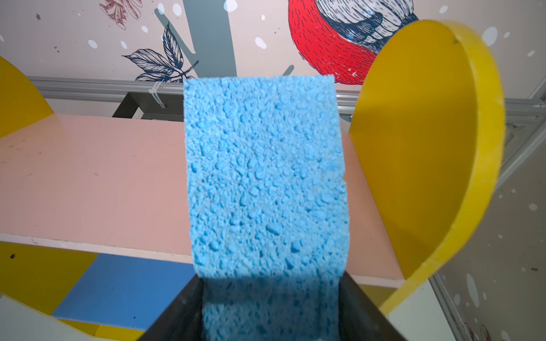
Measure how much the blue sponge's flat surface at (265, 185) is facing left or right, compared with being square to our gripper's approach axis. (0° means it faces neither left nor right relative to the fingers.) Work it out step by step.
Normal (right, down, forward): x=-0.01, y=-0.08, z=-1.00
Fingers: x=-0.01, y=-0.46, z=0.89
Result: 1° left
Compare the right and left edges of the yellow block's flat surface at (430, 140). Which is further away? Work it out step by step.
Normal (right, down, forward): x=-0.99, y=-0.08, z=0.08
Result: left
